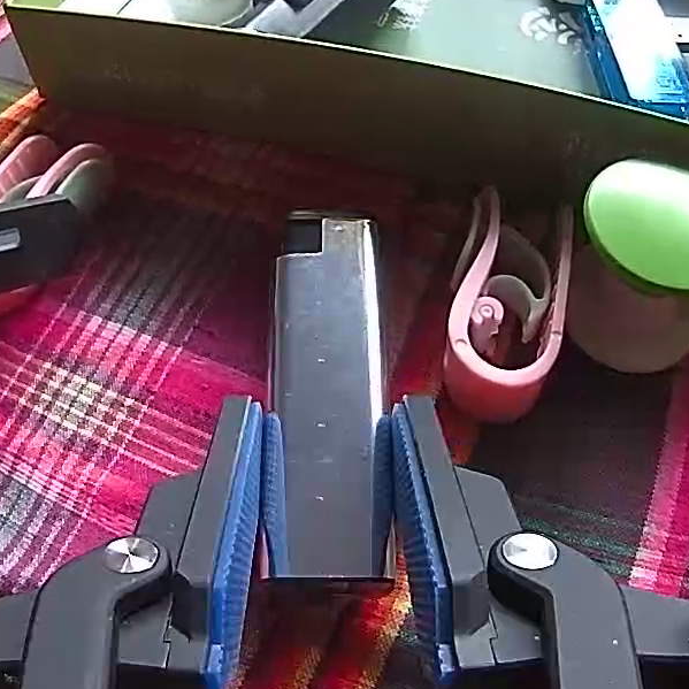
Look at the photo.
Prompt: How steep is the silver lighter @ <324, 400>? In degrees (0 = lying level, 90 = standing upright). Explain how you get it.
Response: Ends: upper <325, 211>; lower <323, 587>
Axis, lower to upper (right, down, forward): x=-0.01, y=-0.87, z=0.48
Up: x=-0.06, y=-0.50, z=-0.86
Result: 1 degree

